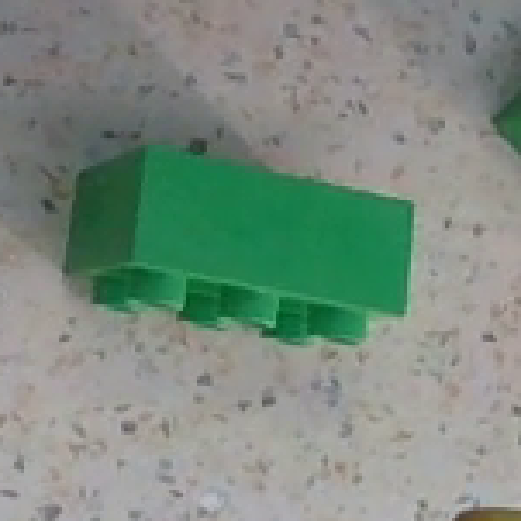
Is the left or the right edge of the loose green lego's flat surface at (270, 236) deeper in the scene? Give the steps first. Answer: Normal (right, down, forward): x=0.44, y=-0.08, z=-0.89
Result: Right.
